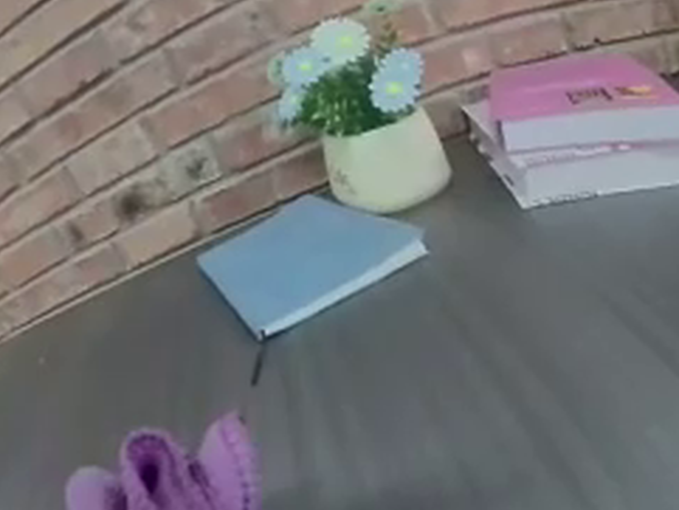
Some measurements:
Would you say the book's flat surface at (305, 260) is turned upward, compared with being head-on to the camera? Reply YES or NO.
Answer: YES
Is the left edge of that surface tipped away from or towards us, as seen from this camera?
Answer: Away from us.
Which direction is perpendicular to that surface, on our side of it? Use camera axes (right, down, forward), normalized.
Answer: (-0.30, -0.84, -0.45)
